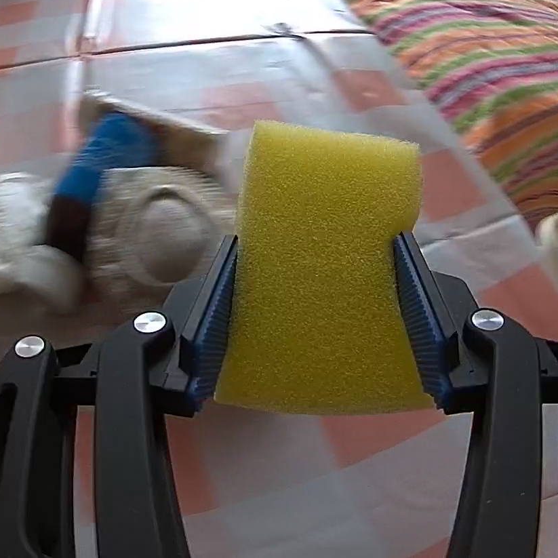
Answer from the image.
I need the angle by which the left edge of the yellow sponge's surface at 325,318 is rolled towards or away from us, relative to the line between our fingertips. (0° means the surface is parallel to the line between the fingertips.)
5° towards us

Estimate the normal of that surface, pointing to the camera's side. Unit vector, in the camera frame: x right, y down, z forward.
x=0.02, y=-0.13, z=-0.99

